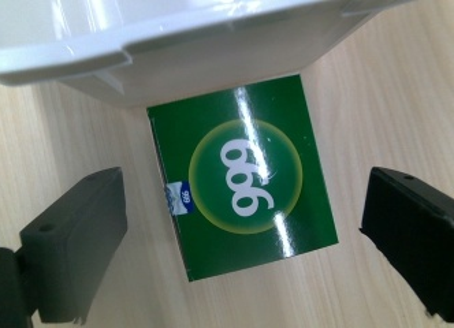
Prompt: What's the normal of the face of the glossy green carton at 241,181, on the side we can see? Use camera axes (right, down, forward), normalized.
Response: x=0.06, y=0.02, z=-1.00

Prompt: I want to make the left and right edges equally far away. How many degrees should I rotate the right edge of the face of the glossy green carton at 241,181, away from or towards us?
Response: turn it towards us by 6°

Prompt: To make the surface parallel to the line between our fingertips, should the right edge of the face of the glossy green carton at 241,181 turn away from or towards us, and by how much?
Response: turn it towards us by 2°

